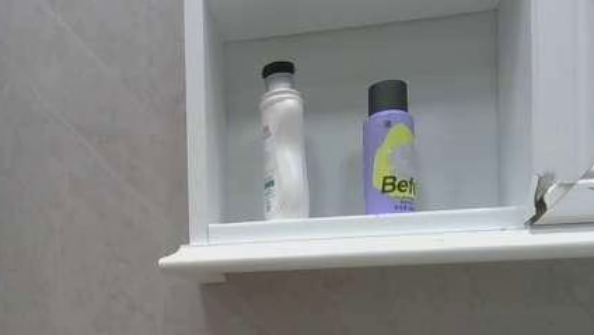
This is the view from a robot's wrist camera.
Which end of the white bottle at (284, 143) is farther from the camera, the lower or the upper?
the upper end

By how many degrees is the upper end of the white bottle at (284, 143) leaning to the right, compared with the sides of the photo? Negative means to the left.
-2

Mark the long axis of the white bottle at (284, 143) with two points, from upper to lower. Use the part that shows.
(280, 61) and (287, 218)

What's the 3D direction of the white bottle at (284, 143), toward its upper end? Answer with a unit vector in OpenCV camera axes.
[-0.05, -0.95, 0.30]

